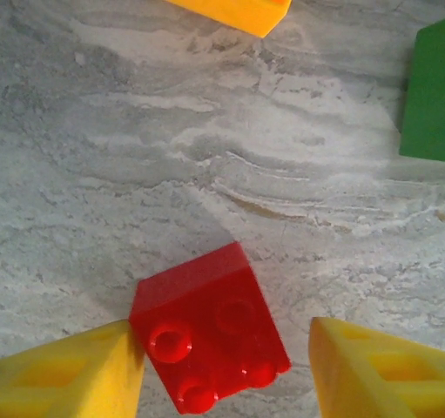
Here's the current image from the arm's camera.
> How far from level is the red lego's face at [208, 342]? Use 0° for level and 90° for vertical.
7°
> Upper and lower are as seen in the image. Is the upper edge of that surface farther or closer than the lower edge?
closer
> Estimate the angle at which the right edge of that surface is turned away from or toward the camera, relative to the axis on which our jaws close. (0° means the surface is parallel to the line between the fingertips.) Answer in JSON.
{"direction": "away", "degrees": 4}
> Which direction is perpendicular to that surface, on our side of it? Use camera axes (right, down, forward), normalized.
[0.07, 0.12, -0.99]
